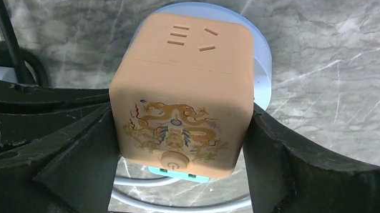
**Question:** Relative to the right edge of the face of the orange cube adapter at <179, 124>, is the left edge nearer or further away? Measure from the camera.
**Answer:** further away

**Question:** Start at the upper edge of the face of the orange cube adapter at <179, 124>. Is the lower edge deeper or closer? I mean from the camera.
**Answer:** deeper

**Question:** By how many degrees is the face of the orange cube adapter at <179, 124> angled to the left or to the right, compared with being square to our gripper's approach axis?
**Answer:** left by 11 deg

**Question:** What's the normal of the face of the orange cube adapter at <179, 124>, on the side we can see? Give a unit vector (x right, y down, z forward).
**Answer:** [-0.19, 0.62, -0.76]

